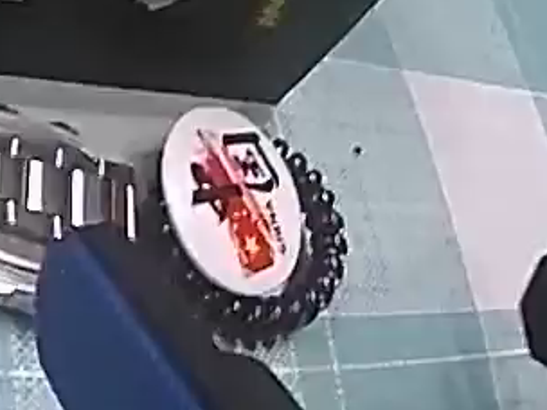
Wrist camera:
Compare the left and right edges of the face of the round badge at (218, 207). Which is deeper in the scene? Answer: the right edge
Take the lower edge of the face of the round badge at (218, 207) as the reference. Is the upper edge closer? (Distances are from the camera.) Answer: no
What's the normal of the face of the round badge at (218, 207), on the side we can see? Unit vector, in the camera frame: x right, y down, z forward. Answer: (0.71, -0.37, -0.60)
